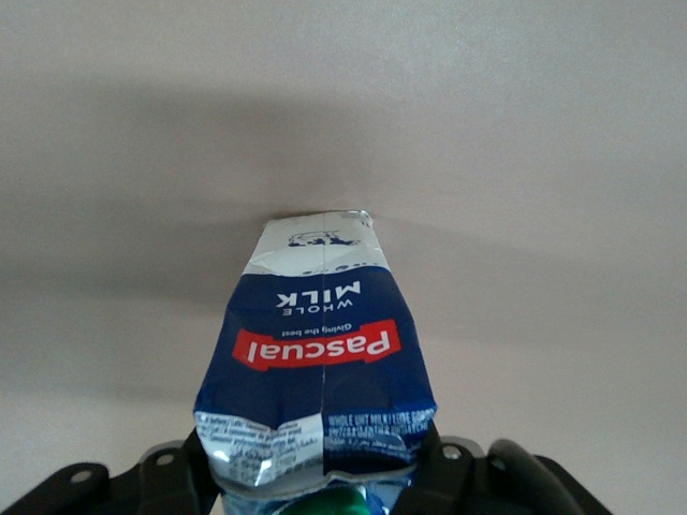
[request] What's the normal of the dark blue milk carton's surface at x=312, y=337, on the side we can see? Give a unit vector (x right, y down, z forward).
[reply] [-0.07, -0.92, -0.39]
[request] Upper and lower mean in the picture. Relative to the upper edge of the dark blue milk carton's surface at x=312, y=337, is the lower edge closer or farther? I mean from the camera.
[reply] closer
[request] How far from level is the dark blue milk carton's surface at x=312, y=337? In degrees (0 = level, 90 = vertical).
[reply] 90 degrees
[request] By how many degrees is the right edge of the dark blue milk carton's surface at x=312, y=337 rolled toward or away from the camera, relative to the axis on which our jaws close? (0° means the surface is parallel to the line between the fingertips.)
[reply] toward the camera by 4 degrees
